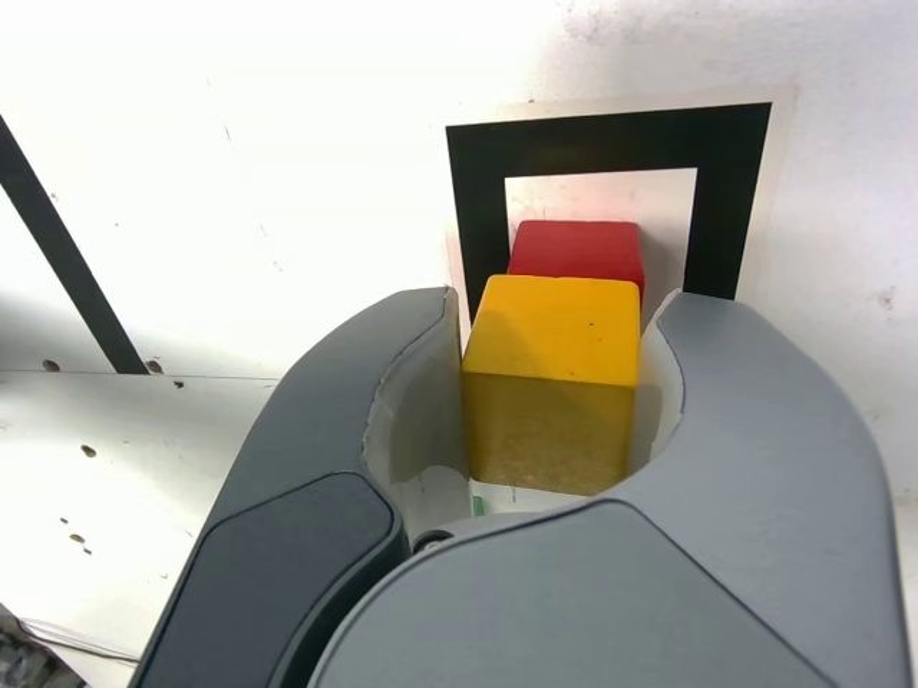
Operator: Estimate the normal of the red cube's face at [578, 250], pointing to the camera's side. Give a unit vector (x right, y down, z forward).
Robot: x=-0.06, y=-0.84, z=-0.54
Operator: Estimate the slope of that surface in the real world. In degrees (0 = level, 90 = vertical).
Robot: 87 deg.
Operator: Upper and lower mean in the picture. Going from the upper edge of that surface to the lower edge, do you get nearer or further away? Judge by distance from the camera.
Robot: Nearer.
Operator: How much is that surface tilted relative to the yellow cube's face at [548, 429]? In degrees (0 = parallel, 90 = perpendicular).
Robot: 84 deg.
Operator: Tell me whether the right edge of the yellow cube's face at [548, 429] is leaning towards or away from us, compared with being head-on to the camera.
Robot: Towards.
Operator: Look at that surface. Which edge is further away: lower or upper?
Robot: Lower.
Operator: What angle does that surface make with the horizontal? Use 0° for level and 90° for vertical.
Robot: 10 deg.
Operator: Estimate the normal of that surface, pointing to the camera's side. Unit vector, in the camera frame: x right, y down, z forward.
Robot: x=-0.25, y=0.45, z=-0.86
